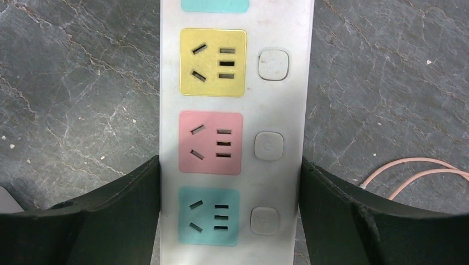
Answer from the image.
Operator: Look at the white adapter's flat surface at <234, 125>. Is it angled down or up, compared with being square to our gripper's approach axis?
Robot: Up
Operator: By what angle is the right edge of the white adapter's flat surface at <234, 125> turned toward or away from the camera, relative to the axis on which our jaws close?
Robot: 0 deg
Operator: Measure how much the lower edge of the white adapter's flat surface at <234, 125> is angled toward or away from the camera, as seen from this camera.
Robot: Away by 4 deg
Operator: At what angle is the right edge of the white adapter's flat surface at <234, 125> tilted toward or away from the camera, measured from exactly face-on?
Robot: 0 deg
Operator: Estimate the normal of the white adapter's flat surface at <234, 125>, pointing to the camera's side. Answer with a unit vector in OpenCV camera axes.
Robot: [0.00, 0.10, -0.99]
